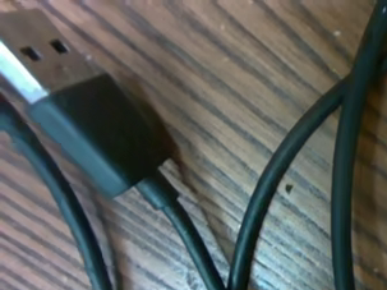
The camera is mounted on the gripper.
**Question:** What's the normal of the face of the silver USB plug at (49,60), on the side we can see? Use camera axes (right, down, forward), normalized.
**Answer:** (0.51, -0.57, -0.64)

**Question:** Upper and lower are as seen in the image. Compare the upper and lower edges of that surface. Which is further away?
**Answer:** Upper

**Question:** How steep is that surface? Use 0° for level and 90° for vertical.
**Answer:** 73 deg

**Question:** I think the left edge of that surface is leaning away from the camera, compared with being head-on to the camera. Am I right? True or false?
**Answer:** False

